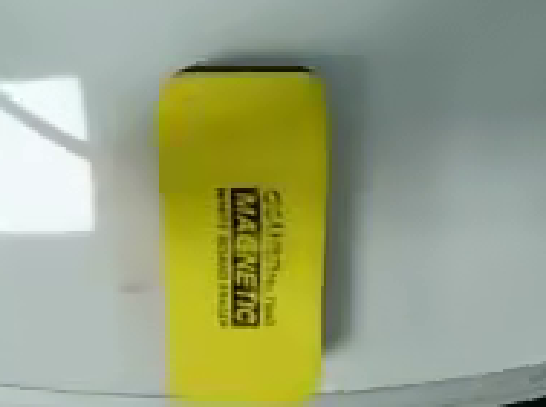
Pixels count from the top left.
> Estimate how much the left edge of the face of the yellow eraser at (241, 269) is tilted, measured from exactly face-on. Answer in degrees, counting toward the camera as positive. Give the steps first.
Normal (right, down, forward): x=-0.04, y=0.30, z=-0.95
Result: -6
